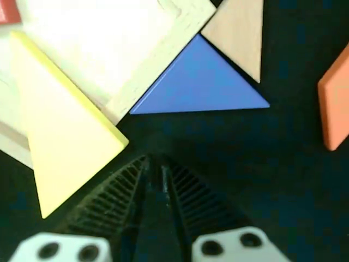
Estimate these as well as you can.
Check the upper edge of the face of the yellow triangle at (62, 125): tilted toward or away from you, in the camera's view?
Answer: toward me
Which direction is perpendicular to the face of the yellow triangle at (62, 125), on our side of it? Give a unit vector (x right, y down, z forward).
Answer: x=-0.06, y=0.43, z=-0.90
